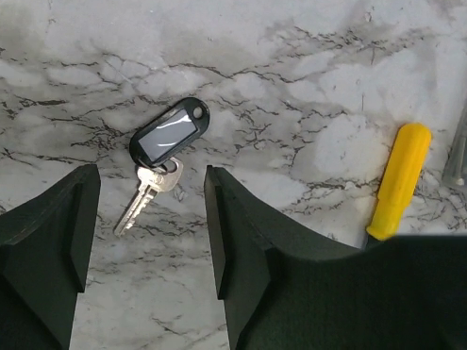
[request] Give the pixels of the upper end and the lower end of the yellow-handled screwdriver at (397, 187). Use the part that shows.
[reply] (419, 123) and (375, 250)
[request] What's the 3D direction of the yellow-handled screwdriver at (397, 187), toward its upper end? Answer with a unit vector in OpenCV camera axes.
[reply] [0.29, -0.94, -0.18]
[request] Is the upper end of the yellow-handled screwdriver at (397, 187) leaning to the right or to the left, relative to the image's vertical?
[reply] to the right
